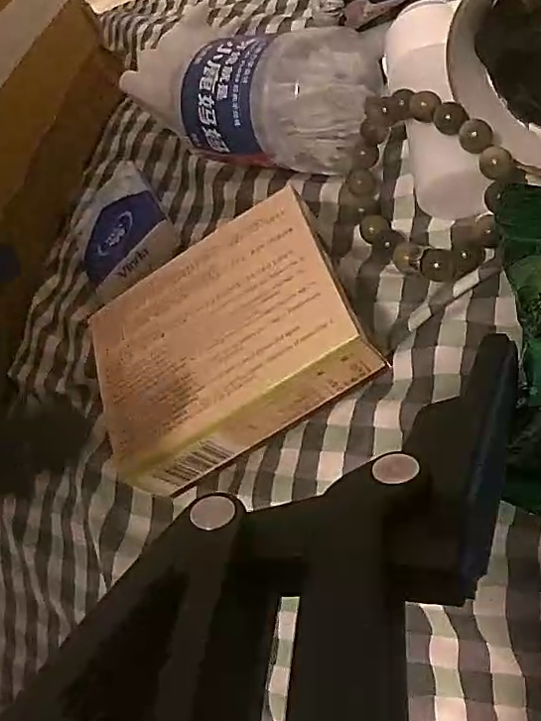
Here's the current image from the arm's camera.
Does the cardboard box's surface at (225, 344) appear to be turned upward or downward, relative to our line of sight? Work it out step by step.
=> Normal (right, down, forward): x=-0.49, y=-0.34, z=-0.80
Result: Upward.
